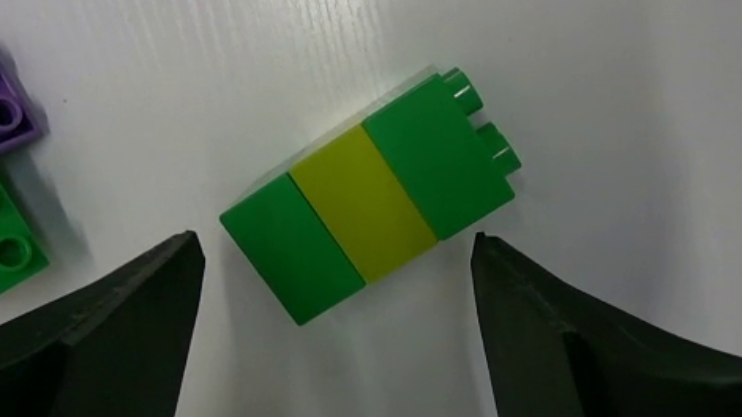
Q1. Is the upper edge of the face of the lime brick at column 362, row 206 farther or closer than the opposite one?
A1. Closer.

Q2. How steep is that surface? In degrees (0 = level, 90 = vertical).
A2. 2°.

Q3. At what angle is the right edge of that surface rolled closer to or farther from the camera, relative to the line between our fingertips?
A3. Closer by 4°.

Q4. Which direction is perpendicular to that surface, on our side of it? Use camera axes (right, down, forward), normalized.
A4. x=-0.05, y=0.32, z=-0.95

